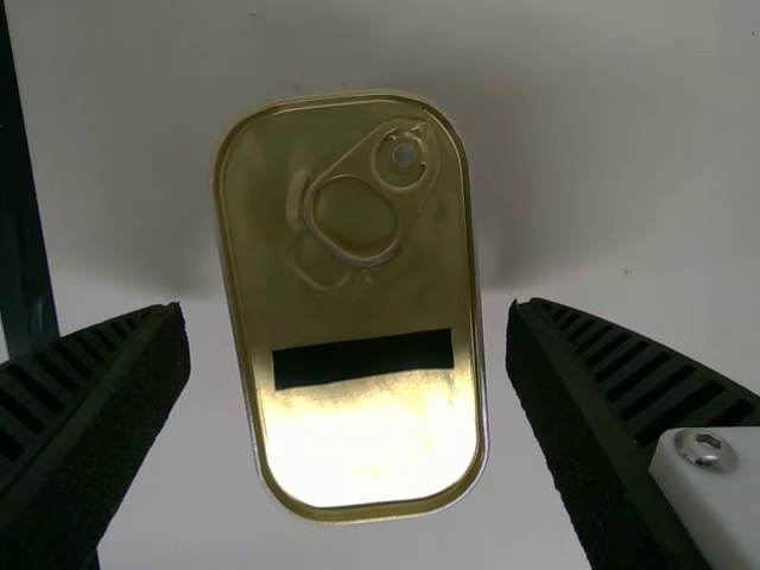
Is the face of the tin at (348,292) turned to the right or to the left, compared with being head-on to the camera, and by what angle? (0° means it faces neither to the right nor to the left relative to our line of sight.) left by 4 degrees
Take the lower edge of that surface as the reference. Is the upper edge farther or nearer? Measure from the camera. nearer
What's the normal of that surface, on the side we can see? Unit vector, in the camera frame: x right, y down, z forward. [0.00, 0.21, -0.98]
